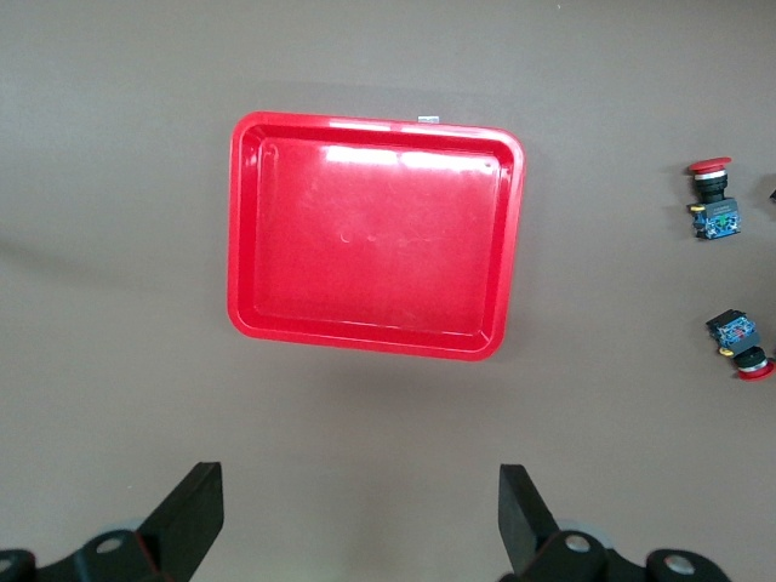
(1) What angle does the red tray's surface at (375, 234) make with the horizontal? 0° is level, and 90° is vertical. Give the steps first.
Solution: Normal (right, down, forward): (-0.09, 0.17, -0.98)
Up: (-0.10, 0.17, -0.98)
Result: 0°
